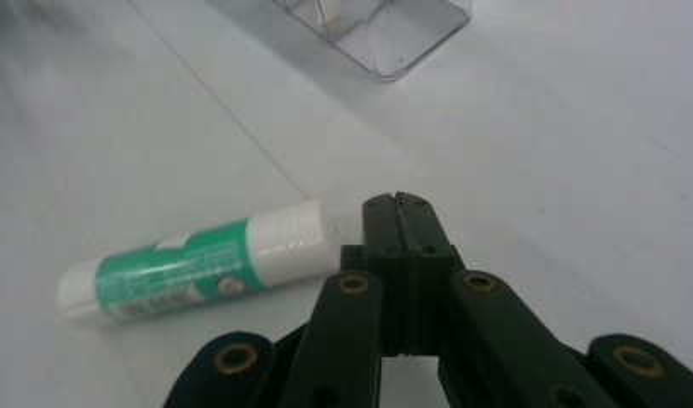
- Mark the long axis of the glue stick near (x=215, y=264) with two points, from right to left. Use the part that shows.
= (x=337, y=234) and (x=58, y=302)
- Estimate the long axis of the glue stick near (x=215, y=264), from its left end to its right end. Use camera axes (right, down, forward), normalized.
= x=0.97, y=-0.24, z=-0.07
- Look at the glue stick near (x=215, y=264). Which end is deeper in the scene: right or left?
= The left end
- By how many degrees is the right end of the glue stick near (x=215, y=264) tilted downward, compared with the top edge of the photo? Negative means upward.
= -14
